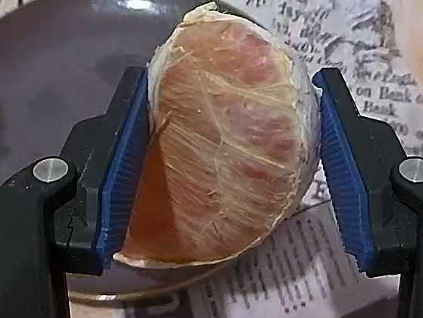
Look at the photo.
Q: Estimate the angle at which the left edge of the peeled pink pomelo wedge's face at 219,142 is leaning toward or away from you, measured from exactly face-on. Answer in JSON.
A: {"direction": "away", "degrees": 11}
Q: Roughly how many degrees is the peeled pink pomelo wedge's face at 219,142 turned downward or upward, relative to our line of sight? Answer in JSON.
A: {"direction": "down", "degrees": 12}
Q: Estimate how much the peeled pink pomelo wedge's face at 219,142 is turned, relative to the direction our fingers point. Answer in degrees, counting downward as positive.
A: -24
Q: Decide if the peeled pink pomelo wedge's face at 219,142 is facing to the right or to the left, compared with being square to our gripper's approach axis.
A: Left
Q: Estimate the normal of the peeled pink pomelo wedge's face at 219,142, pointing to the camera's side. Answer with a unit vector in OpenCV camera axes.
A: (-0.20, 0.24, -0.95)
